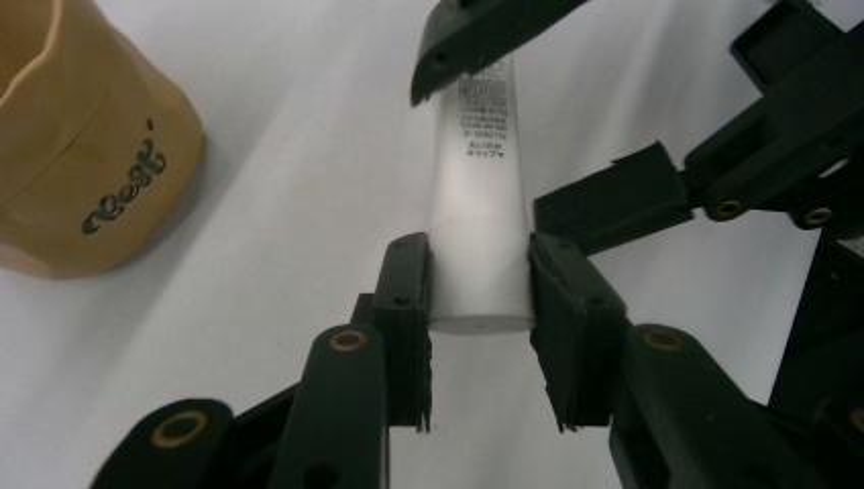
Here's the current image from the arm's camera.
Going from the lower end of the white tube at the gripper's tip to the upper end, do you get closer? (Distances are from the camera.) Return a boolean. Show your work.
Ends: upper <476, 57>; lower <477, 333>
Axis, lower to upper (right, down, forward): (0.02, -0.97, 0.26)
Result: False
